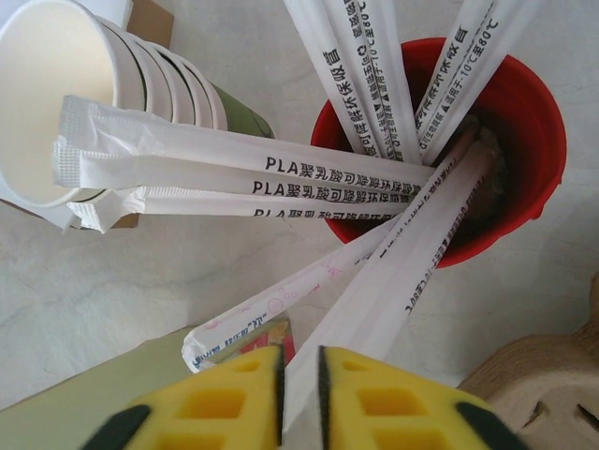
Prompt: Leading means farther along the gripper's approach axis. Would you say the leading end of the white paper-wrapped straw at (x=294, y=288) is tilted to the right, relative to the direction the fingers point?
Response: Yes.

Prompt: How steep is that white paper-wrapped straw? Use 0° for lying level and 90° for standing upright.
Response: 55 degrees.

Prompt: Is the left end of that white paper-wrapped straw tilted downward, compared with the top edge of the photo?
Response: Yes.

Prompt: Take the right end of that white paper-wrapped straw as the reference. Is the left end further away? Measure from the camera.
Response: No.

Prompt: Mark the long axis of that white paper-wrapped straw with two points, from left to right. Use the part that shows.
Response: (x=182, y=355) and (x=400, y=224)

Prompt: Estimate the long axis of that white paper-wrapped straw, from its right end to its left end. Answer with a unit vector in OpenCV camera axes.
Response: [-0.75, 0.36, -0.56]

